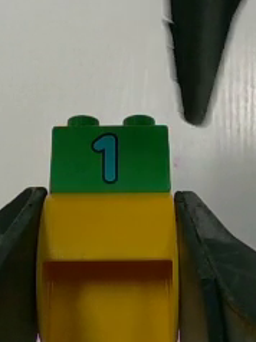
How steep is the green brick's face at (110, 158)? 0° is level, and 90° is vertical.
13 degrees
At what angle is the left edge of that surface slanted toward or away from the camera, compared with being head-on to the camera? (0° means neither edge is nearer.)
away by 7 degrees
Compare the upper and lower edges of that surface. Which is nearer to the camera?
lower
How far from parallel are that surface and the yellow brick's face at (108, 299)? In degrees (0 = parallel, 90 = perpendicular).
34 degrees
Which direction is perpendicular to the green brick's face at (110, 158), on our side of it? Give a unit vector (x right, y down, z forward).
x=-0.07, y=-0.46, z=-0.89
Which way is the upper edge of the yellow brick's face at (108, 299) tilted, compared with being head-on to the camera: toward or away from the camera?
toward
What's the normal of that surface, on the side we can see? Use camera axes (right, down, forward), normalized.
x=0.02, y=0.11, z=-0.99
